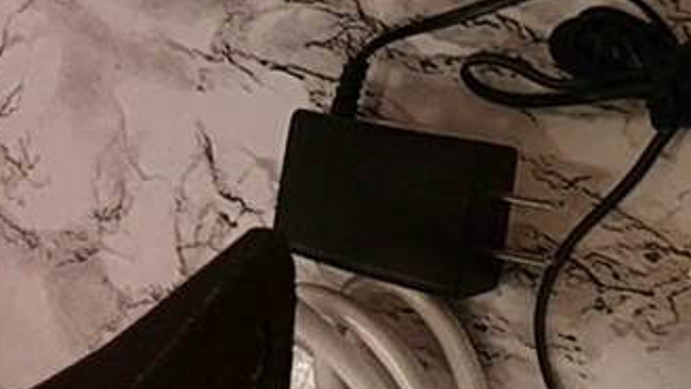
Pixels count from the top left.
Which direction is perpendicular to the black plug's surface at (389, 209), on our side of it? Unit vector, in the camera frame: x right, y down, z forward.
(-0.53, -0.06, -0.85)

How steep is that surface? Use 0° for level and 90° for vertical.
2 degrees.

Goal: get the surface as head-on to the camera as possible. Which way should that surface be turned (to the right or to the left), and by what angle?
Turn it 29 degrees to the right.

